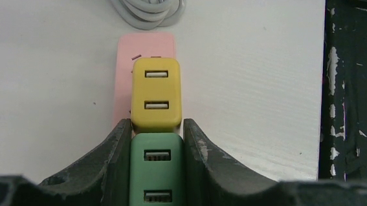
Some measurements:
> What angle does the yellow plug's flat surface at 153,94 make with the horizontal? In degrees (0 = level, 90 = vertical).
2 deg.
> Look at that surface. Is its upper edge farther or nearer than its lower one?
Farther.
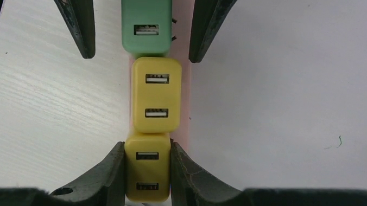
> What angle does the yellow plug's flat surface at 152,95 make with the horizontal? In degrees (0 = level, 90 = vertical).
1 deg.
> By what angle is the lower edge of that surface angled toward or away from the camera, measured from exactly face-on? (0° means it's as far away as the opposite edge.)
4 deg away from the camera.
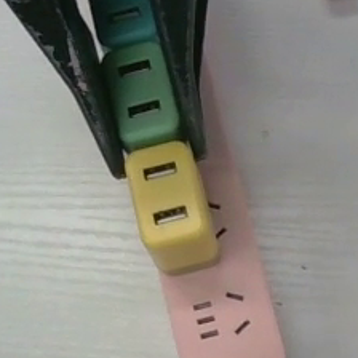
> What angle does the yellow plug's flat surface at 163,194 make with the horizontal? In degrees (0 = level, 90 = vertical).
1 deg.
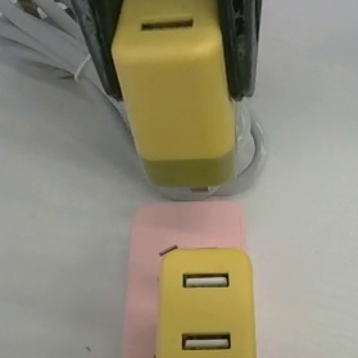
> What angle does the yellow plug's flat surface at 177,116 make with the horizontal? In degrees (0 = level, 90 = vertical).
86 deg.
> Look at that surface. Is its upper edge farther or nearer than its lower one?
Nearer.
